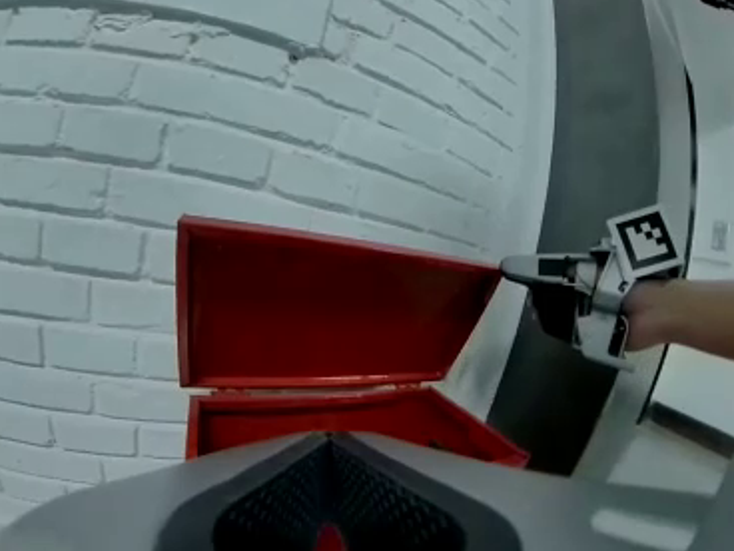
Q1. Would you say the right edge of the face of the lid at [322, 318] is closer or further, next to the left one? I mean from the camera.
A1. Further

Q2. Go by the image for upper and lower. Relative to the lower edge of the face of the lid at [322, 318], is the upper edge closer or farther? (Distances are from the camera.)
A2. Closer

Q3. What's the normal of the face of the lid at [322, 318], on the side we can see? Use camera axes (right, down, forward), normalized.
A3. (0.40, 0.47, -0.79)

